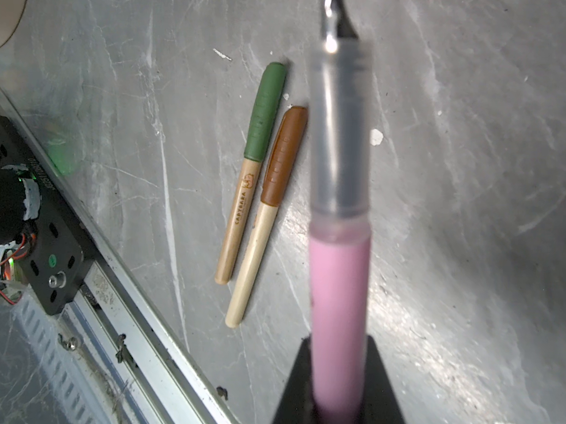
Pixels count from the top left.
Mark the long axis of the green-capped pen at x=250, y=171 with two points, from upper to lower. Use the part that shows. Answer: x=277, y=62 and x=222, y=284
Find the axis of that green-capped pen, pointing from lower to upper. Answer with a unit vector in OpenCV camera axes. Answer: (0.25, -0.93, -0.26)
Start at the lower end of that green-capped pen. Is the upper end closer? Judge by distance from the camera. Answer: Yes.
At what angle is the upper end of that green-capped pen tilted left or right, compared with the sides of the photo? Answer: 14° right.
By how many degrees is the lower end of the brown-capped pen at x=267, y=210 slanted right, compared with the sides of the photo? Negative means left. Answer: -17
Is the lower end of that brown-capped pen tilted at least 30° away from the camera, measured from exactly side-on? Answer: No.
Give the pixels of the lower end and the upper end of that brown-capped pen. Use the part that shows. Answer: x=231, y=327 and x=299, y=105
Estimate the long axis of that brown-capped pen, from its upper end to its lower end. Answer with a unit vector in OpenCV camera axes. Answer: (-0.30, 0.91, 0.28)
